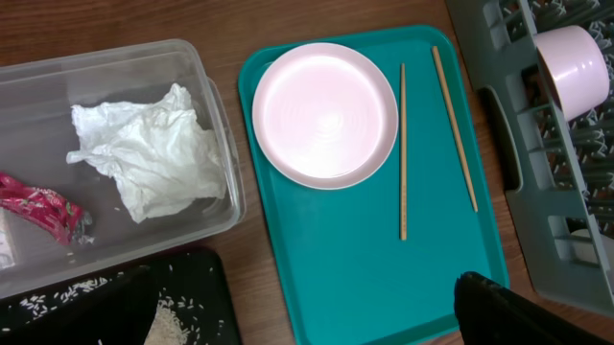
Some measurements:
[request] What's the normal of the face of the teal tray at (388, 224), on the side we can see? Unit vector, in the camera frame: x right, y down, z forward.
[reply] x=0.16, y=-0.06, z=-0.99
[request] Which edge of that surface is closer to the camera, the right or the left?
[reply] the left edge
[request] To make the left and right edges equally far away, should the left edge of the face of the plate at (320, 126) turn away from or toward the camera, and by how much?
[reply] turn it away from the camera by 12°
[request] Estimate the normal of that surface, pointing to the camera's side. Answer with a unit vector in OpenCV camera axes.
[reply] x=0.16, y=-0.06, z=-0.99
